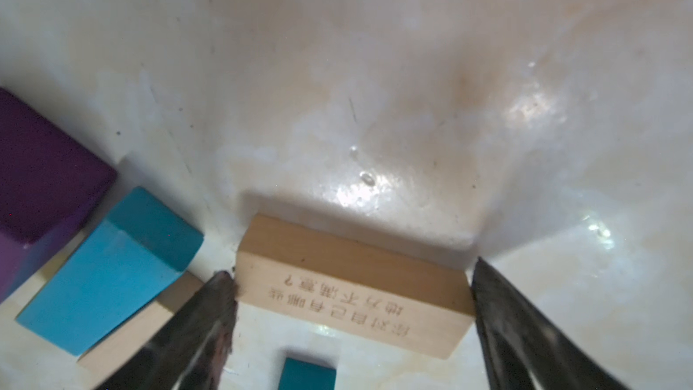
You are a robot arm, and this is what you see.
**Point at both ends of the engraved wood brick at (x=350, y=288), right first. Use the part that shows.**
(x=474, y=328) and (x=237, y=251)

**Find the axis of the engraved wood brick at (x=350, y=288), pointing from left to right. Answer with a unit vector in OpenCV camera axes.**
[0.96, 0.28, 0.03]

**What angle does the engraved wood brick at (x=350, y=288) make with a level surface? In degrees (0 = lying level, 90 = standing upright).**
1°

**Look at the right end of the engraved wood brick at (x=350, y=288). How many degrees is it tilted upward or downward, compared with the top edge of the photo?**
18° down

